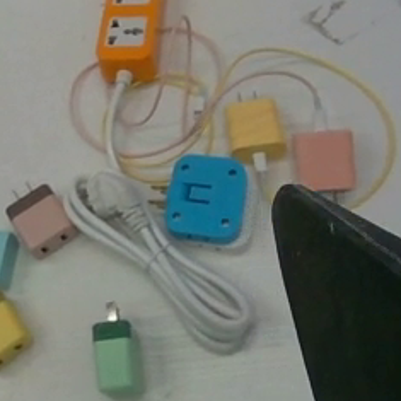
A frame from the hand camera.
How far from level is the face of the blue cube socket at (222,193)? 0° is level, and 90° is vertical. 1°
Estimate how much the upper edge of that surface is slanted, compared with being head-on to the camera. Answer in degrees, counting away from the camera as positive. 24
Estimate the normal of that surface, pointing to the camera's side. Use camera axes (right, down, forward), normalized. [-0.08, -0.39, -0.92]
